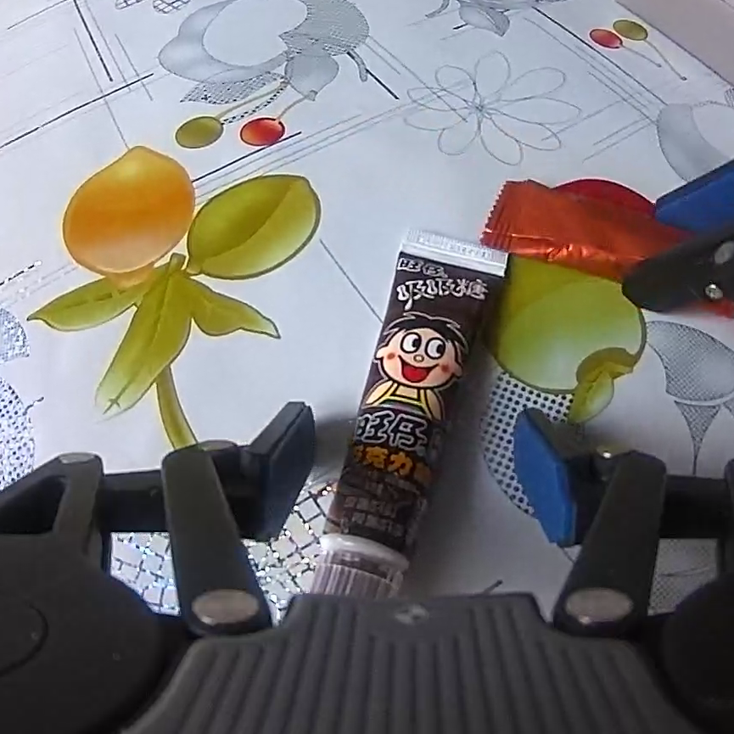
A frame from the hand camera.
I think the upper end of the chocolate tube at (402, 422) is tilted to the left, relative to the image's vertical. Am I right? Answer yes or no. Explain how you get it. Ends: upper (457, 239); lower (345, 602)
Result: no
